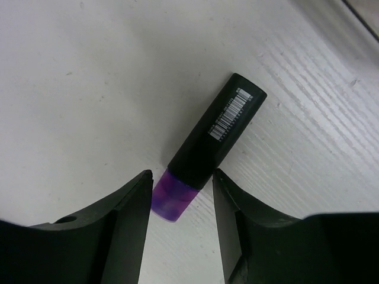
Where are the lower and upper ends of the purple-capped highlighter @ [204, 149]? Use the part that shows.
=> [157, 214] and [252, 83]
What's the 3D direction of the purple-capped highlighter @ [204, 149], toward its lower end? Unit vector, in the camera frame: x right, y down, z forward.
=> [-0.56, 0.80, 0.21]
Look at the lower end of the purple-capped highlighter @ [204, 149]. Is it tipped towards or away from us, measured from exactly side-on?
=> away from us
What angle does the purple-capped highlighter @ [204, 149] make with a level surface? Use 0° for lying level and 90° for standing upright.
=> 6°
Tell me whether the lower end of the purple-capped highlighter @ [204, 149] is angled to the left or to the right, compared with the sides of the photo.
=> to the left
